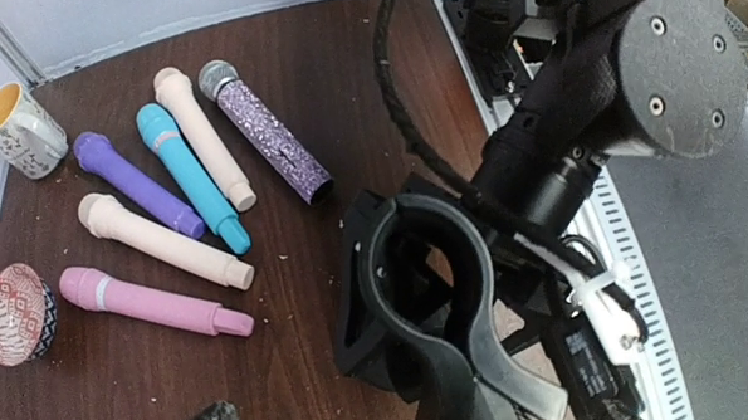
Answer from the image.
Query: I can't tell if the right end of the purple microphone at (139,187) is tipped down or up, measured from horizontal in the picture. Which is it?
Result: down
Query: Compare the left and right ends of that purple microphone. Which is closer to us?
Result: right
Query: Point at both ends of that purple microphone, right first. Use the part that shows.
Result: (203,233) and (77,138)
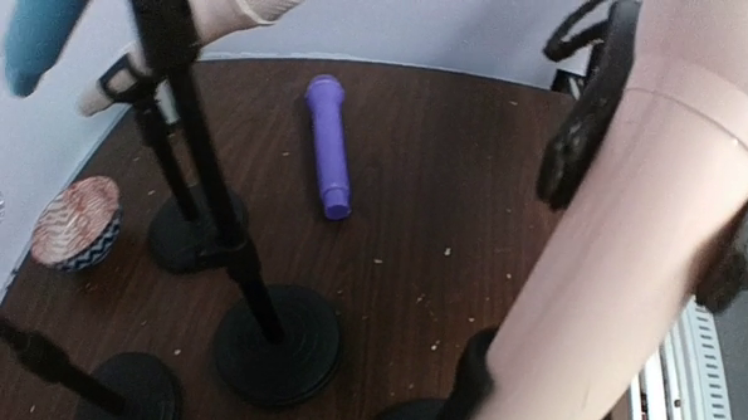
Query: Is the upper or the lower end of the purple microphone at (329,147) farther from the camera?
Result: upper
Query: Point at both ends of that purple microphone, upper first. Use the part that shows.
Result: (323,75) and (337,219)
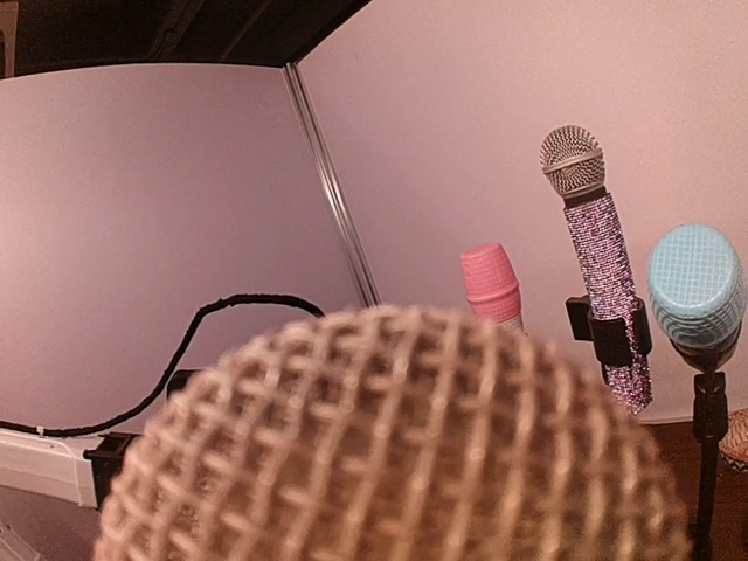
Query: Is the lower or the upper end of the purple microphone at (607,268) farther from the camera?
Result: lower
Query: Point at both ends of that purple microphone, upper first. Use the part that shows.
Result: (556,129) and (639,412)
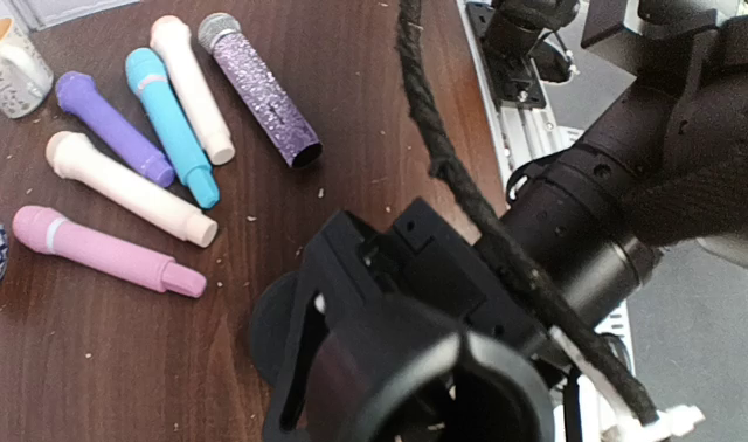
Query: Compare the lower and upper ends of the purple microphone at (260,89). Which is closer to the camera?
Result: lower
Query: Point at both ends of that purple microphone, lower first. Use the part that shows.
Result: (310,162) and (209,15)
